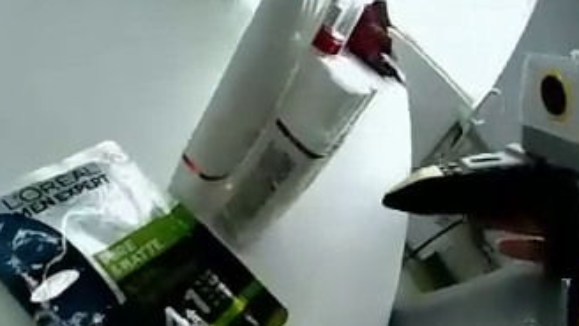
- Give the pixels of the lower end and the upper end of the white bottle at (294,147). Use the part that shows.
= (227,234) and (353,56)
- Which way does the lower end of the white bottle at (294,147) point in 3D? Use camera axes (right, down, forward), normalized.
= x=-0.57, y=0.72, z=0.39
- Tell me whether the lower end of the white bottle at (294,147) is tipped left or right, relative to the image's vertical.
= left
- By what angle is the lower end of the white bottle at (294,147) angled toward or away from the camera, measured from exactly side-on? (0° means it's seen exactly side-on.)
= 23 deg away from the camera
